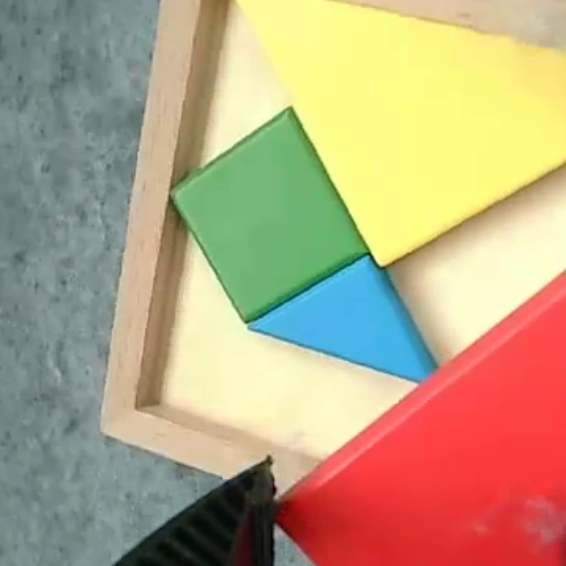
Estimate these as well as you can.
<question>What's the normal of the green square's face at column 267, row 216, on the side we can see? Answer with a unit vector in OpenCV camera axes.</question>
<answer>x=-0.35, y=0.13, z=-0.93</answer>
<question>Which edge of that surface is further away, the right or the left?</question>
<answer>left</answer>
